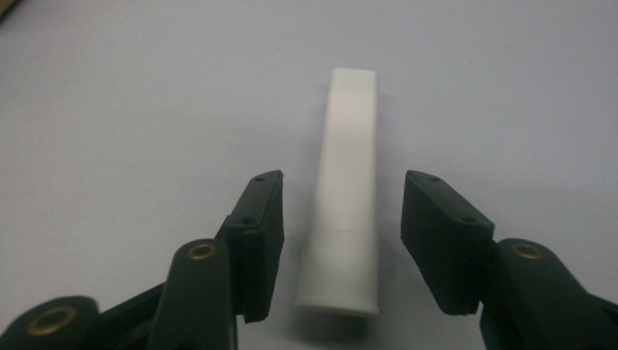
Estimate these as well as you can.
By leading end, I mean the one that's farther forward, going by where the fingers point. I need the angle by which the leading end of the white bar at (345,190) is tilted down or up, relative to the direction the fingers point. 45 degrees up
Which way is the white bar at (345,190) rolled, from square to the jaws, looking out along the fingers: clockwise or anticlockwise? clockwise
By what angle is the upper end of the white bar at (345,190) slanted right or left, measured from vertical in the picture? 5 degrees right
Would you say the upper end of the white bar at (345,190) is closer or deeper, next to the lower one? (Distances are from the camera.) deeper
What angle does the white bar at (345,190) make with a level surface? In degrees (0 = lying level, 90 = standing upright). 1 degree
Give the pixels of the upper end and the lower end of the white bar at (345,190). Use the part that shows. (355,69) and (335,314)
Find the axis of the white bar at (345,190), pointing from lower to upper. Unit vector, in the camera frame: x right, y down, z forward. (0.13, -0.89, 0.45)
